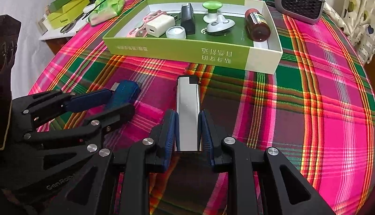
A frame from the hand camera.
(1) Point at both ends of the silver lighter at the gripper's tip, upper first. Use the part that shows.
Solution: (x=187, y=75) and (x=187, y=151)
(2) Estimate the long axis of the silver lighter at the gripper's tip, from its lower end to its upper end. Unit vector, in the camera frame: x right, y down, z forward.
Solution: (0.00, -0.90, 0.44)
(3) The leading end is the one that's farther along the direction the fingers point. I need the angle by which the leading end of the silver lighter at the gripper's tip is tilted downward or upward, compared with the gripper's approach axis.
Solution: 37 degrees upward.
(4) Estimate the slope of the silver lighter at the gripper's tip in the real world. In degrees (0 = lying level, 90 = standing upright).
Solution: 1 degree.
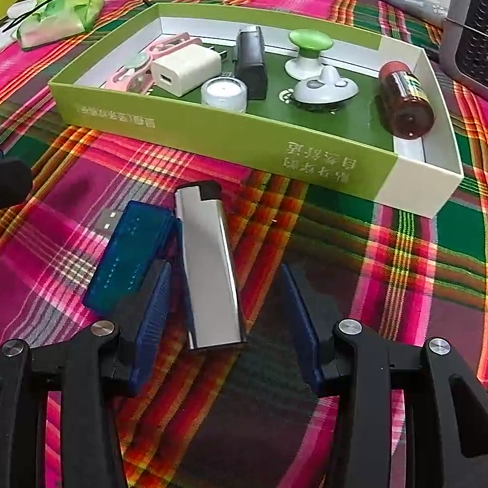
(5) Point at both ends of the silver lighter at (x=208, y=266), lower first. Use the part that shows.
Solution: (x=220, y=350) and (x=198, y=181)
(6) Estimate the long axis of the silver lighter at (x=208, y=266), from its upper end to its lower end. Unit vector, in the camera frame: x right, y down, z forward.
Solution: (0.17, 0.88, -0.44)
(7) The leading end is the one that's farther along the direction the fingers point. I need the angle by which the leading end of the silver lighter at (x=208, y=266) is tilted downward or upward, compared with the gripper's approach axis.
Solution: 38 degrees upward.
